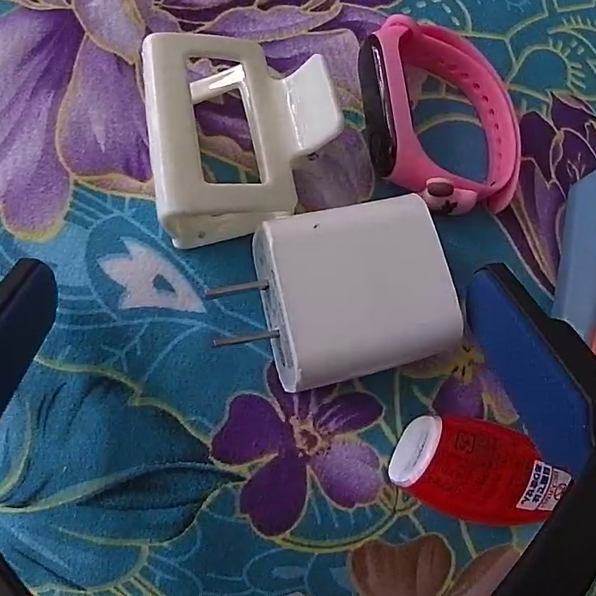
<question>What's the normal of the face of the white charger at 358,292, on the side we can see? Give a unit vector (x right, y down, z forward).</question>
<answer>(0.16, -0.18, -0.97)</answer>
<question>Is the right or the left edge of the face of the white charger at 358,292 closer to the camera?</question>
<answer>the left edge</answer>
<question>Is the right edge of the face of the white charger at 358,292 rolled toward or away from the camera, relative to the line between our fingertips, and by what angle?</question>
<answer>away from the camera by 4 degrees</answer>
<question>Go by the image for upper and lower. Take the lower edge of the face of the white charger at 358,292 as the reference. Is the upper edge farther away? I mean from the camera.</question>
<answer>yep</answer>
